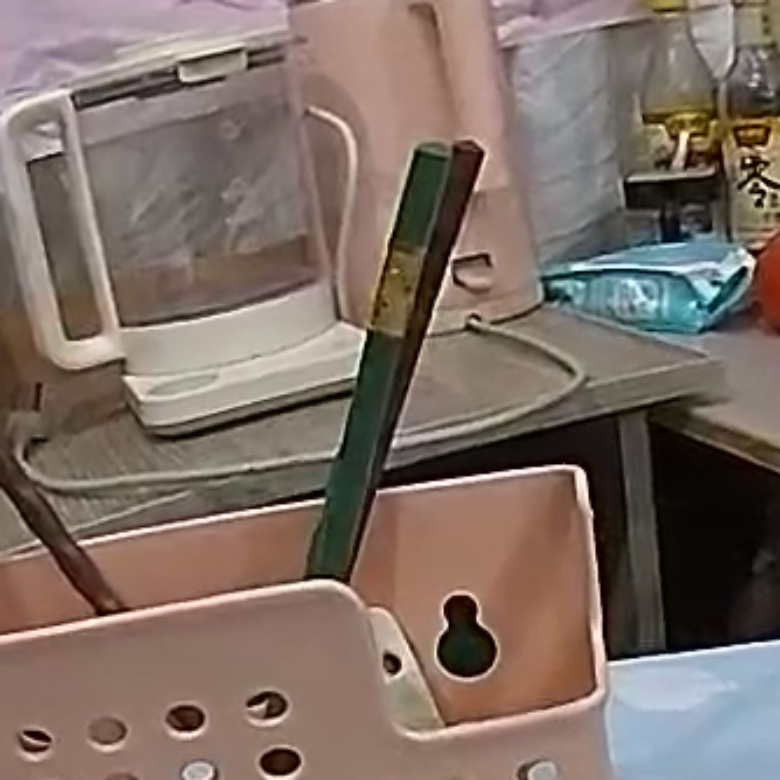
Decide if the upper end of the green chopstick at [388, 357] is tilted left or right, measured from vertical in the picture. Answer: right
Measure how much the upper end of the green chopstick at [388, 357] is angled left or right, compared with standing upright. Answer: 23 degrees right
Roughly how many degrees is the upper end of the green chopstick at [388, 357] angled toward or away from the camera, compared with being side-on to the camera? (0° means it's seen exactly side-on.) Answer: 21 degrees toward
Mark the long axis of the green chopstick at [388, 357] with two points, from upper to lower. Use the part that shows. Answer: [454, 136] and [328, 582]
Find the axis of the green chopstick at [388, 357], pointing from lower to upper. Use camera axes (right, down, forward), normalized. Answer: [0.24, -0.90, -0.37]
